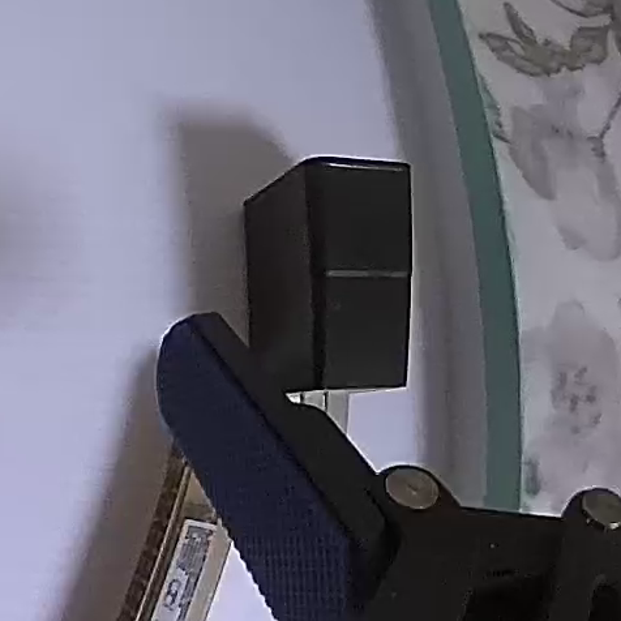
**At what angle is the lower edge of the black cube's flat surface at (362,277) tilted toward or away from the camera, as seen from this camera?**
Toward by 7°

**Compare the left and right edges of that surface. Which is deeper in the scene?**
Right

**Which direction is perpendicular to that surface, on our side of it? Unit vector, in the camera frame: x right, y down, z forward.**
[0.48, -0.06, -0.87]

